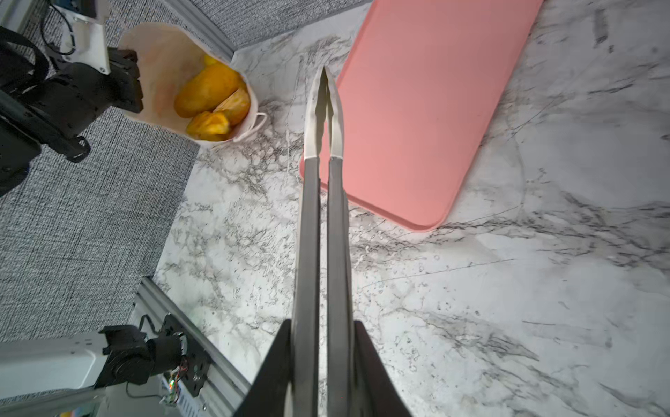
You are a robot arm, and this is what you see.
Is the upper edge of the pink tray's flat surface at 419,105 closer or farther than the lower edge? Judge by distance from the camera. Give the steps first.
Normal (right, down, forward): x=-0.51, y=-0.24, z=-0.83
Result: farther
